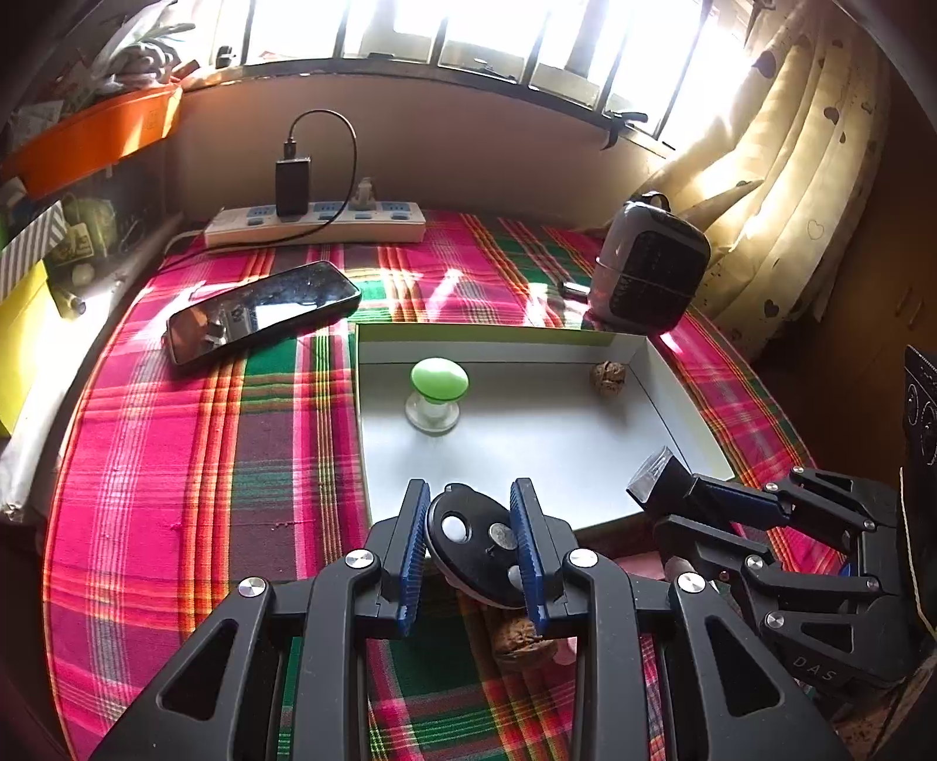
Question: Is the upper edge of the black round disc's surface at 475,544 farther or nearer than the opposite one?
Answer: Farther

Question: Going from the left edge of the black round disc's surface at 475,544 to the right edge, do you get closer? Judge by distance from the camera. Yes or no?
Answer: No

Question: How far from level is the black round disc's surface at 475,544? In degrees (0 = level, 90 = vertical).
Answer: 14 deg

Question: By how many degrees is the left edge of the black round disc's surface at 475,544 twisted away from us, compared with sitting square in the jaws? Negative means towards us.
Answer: -24

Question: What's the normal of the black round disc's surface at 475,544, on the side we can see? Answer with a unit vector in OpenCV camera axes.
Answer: [0.42, -0.70, -0.57]

